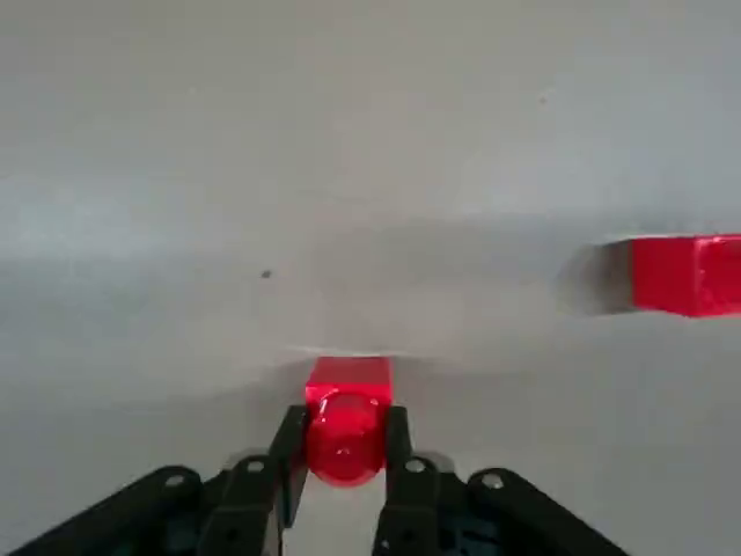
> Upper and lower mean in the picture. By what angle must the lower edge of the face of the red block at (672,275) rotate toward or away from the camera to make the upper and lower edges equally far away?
turn it 5 deg toward the camera
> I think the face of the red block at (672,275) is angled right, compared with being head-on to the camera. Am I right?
no
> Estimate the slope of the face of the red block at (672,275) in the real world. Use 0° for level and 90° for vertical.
87 deg
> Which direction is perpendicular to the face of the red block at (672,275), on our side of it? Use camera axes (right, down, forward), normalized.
(-1.00, 0.06, -0.01)
